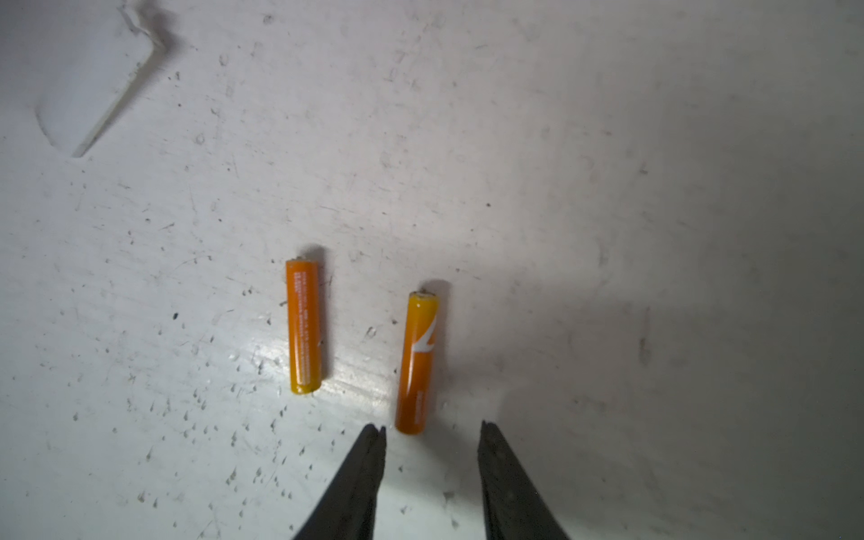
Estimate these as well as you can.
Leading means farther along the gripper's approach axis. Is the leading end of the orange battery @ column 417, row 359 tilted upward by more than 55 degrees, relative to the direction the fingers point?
yes
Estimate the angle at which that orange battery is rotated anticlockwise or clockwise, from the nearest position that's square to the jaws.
7 degrees clockwise
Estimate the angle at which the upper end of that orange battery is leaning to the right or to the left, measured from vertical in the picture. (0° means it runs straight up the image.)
6 degrees right
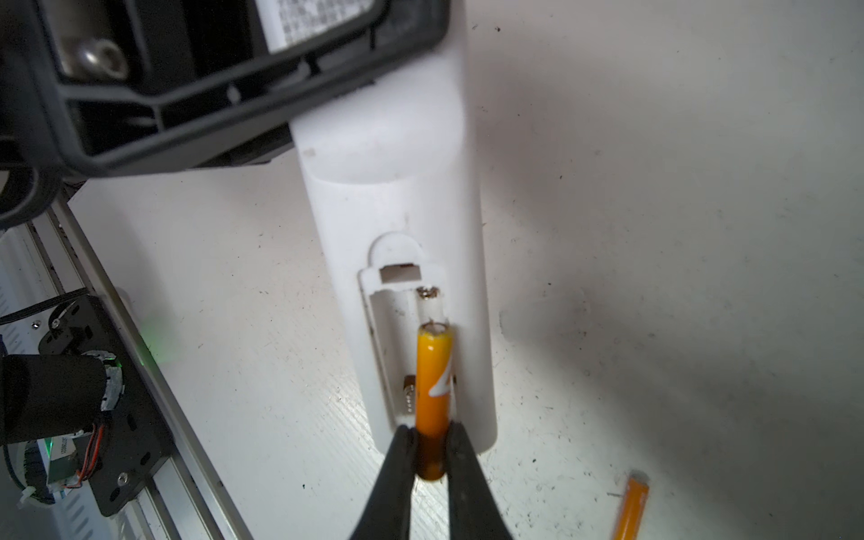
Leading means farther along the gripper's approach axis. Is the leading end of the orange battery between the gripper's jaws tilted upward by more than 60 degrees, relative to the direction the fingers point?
yes
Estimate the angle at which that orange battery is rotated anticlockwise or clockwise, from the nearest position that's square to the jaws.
1 degree clockwise
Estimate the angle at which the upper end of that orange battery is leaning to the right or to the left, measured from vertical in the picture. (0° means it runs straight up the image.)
1 degree right
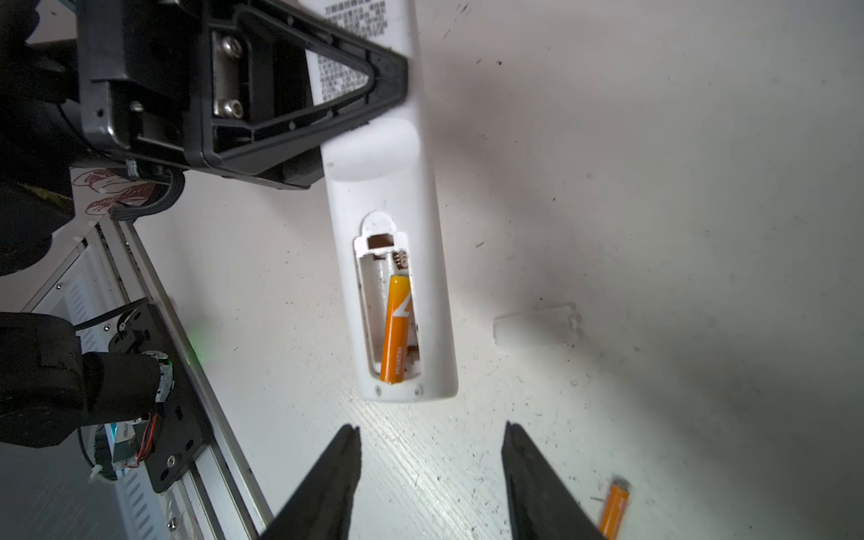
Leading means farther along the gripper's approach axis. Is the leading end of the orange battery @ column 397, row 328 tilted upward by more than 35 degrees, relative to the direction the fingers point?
yes
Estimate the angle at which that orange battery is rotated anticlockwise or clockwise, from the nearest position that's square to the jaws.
6 degrees clockwise
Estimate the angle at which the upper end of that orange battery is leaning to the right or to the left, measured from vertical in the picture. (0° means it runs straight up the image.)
5 degrees right
